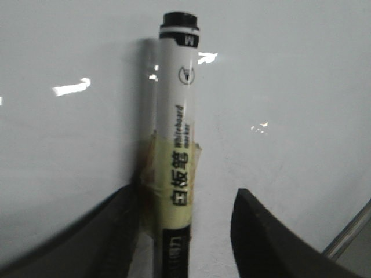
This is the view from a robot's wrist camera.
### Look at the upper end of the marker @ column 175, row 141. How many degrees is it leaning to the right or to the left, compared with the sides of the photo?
1 degree to the right.

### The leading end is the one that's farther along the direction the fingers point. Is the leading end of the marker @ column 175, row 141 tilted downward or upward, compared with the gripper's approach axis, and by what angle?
74 degrees upward.

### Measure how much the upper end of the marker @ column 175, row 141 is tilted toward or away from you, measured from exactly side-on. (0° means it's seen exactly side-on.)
9 degrees toward me.

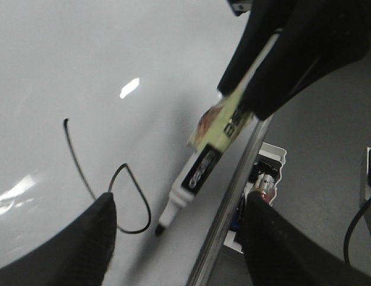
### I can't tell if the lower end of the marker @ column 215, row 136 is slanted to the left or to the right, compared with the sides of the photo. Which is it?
To the left.

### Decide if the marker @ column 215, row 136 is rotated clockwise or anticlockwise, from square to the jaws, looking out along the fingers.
Clockwise.

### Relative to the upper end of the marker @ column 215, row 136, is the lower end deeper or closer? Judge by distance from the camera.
Closer.

